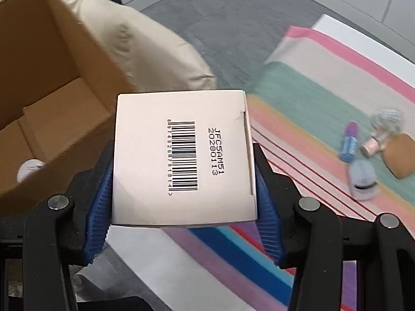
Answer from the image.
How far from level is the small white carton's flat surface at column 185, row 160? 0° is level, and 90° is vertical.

12°

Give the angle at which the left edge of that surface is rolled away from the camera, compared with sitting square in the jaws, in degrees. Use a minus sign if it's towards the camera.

5

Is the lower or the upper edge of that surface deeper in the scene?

upper

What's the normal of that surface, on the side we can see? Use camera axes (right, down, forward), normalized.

x=0.02, y=-0.20, z=-0.98

